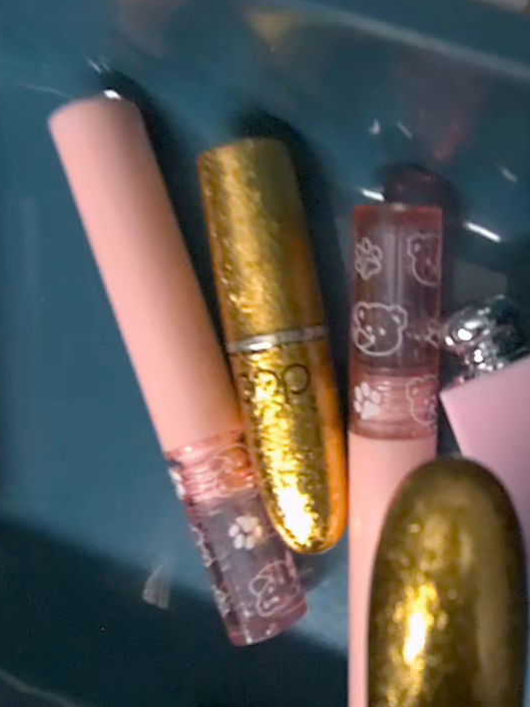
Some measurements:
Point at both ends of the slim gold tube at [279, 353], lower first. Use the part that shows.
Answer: [320, 552] and [235, 141]
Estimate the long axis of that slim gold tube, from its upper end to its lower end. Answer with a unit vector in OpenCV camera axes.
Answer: (0.20, 0.98, -0.03)
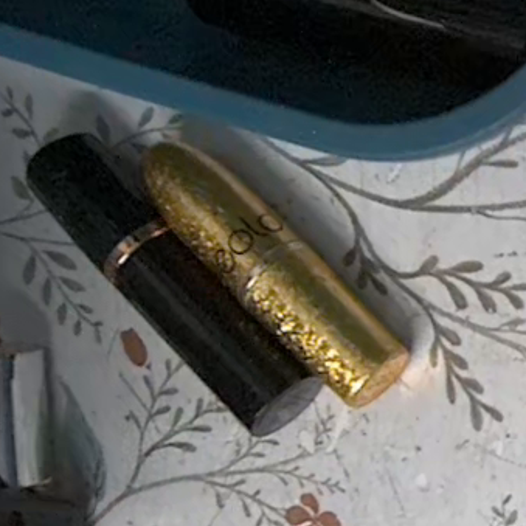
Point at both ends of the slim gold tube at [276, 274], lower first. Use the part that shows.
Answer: [389, 388] and [151, 146]
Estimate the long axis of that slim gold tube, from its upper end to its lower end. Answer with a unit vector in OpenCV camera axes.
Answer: (0.63, 0.67, -0.40)
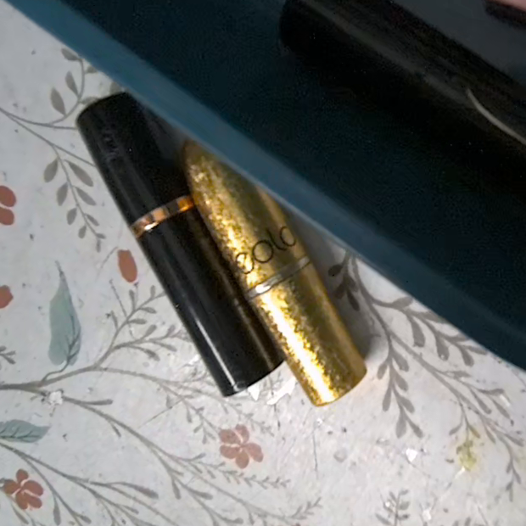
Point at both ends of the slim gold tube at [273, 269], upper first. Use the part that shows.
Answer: [195, 137] and [345, 392]
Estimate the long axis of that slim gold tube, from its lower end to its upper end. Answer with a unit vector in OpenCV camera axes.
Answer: (-0.52, -0.85, 0.01)
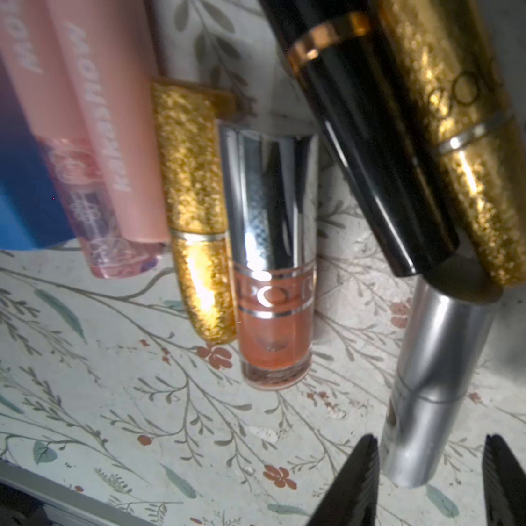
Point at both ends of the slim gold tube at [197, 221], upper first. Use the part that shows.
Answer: [178, 81] and [214, 345]
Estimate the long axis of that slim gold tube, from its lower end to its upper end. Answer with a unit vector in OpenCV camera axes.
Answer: (-0.04, -0.90, -0.44)
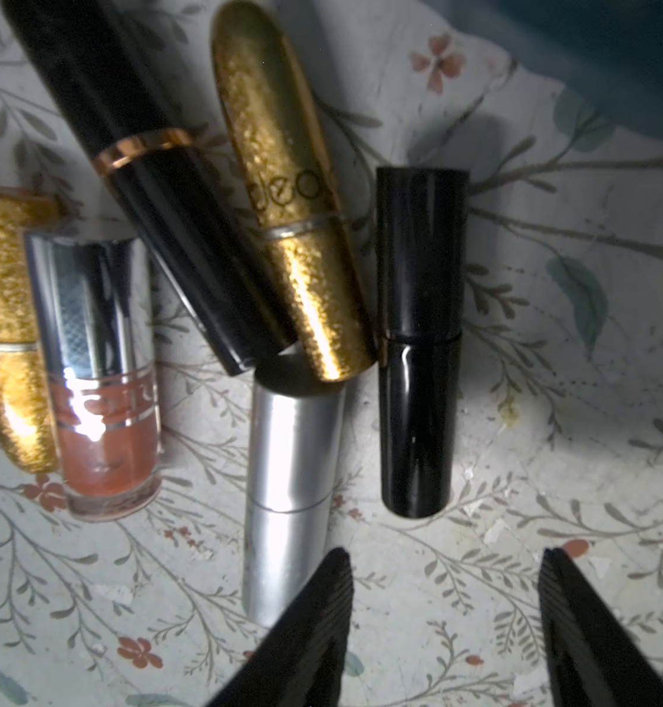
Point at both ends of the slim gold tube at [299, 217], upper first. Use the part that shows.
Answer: [235, 0] and [348, 378]
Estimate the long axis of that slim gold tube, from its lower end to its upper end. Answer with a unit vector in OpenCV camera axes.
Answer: (-0.29, -0.92, -0.25)
